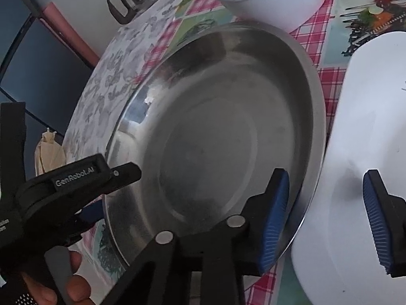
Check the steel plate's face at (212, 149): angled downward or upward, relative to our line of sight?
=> up
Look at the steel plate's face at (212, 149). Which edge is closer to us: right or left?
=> right
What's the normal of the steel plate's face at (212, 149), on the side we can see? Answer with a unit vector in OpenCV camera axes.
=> x=-0.66, y=-0.32, z=-0.68
